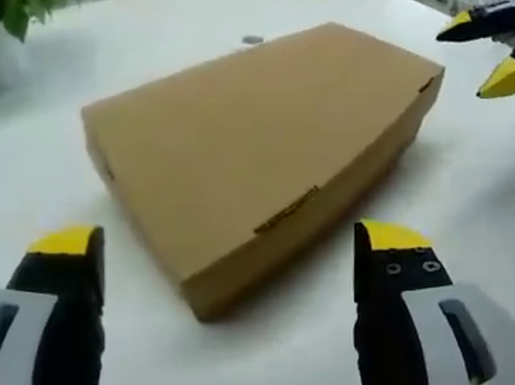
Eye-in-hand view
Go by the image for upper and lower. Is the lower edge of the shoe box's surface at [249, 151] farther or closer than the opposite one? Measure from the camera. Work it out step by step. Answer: Normal (right, down, forward): (0.04, -0.62, -0.78)
Result: Closer.
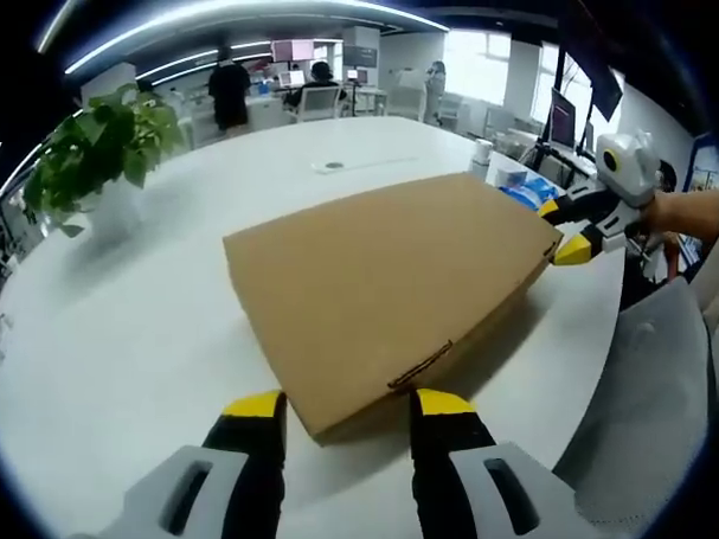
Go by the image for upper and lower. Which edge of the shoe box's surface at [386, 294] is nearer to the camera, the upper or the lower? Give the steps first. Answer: Normal (right, down, forward): (0.03, -0.72, -0.69)
Result: Lower.
